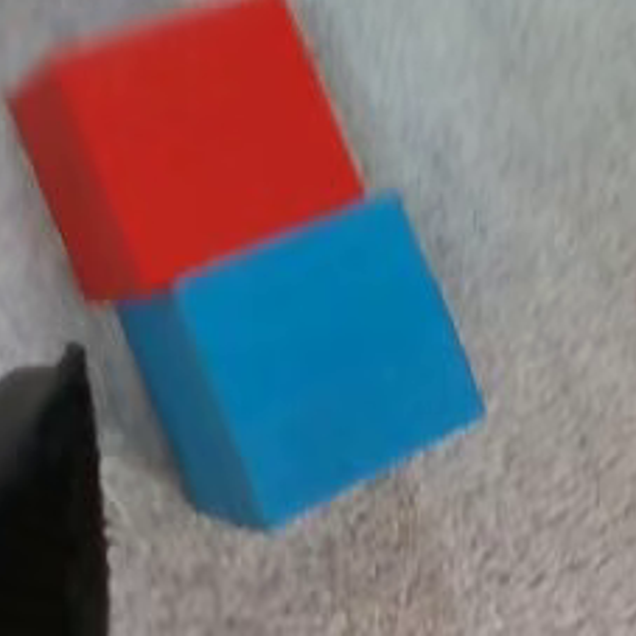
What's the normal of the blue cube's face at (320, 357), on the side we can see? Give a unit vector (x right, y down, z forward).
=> (0.33, -0.05, -0.94)
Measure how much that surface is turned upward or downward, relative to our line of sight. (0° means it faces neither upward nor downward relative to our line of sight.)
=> up by 2 degrees
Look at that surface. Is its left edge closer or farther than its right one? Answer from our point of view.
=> closer
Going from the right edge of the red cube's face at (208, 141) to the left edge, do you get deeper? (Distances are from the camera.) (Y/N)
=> N
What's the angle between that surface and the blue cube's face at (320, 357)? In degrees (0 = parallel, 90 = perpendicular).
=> 1 degree
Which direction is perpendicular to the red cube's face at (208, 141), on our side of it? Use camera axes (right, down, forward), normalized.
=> (0.32, -0.05, -0.95)
